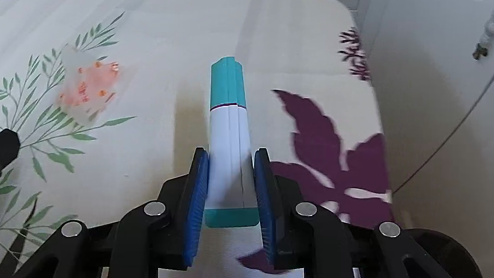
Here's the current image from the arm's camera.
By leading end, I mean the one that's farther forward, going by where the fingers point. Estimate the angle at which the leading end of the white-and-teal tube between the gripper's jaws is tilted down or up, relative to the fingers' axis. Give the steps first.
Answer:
Ends: upper (x=229, y=57); lower (x=231, y=227)
Axis, lower to upper (right, down, forward): (-0.04, -0.91, 0.41)
Fingers: (-0.05, -0.42, 0.90)
Result: 41° up
